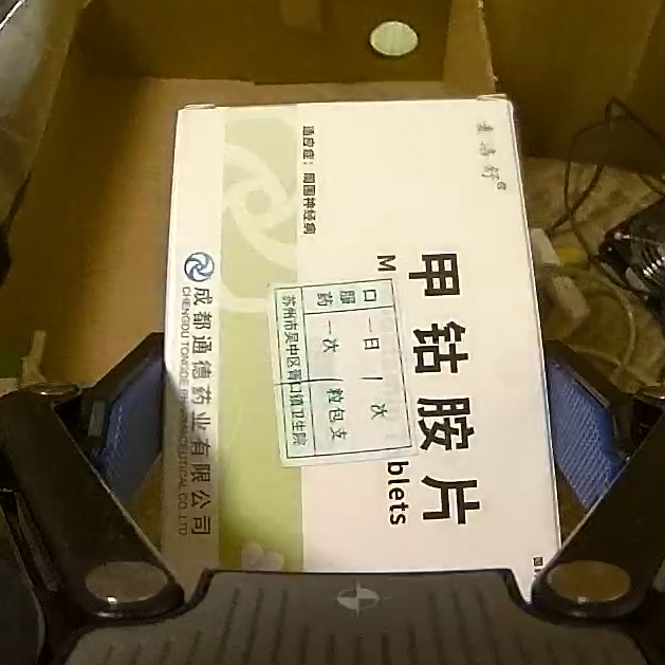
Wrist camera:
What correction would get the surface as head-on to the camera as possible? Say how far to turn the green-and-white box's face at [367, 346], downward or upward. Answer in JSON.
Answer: {"turn": "down", "degrees": 14}
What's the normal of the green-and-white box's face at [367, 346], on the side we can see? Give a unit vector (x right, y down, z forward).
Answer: x=-0.01, y=-0.26, z=-0.96
